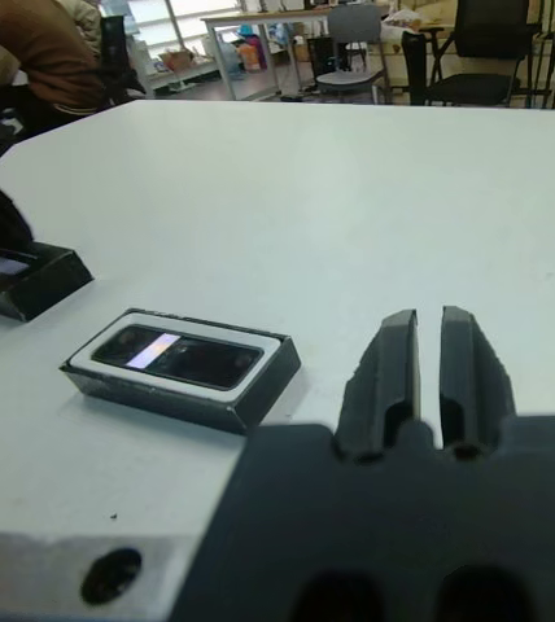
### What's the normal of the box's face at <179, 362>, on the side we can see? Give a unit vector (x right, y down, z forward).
(-0.27, -0.77, -0.57)

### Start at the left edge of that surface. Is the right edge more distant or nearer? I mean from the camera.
nearer

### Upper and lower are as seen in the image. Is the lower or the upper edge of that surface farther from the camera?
upper

